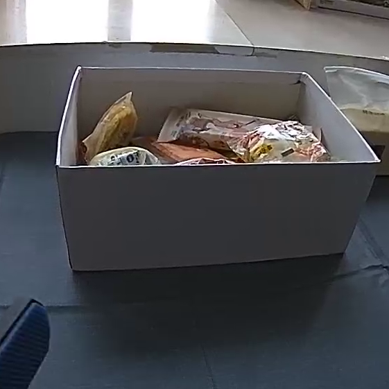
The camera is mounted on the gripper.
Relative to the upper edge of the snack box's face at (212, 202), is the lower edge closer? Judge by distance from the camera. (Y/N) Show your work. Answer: Normal (right, down, forward): [0.15, 0.62, -0.77]
Result: N
